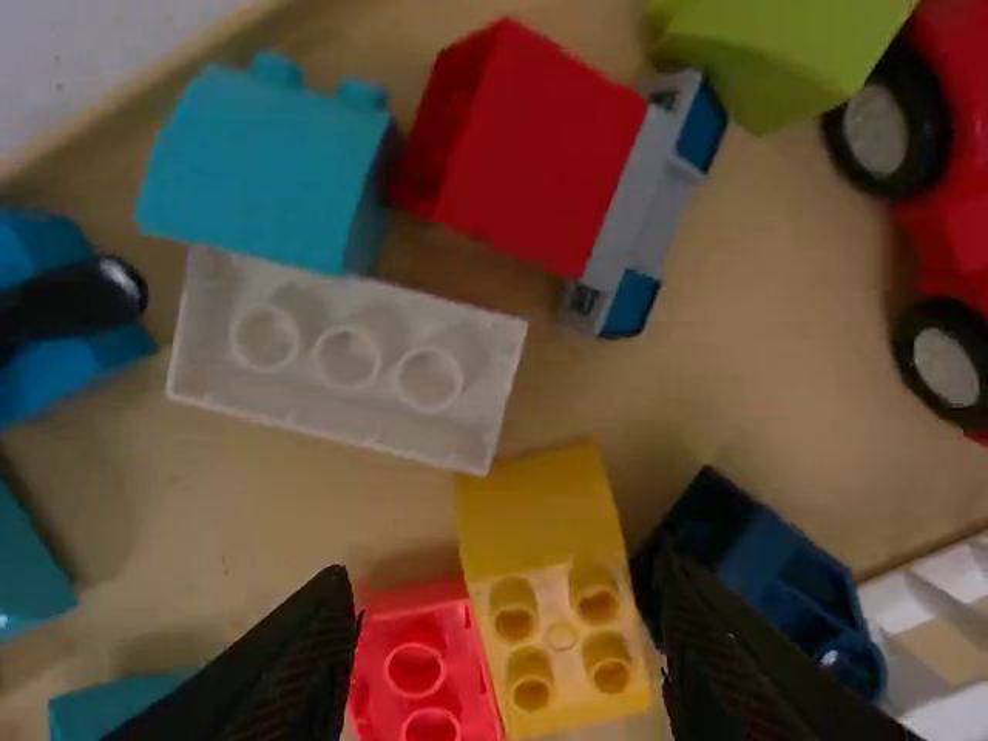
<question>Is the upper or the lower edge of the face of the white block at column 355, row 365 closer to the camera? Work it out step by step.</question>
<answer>Normal (right, down, forward): [0.00, 0.26, -0.97]
Result: the upper edge</answer>
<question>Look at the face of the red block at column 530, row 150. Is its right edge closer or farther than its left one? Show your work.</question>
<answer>Normal (right, down, forward): [0.29, 0.30, -0.91]
Result: farther</answer>
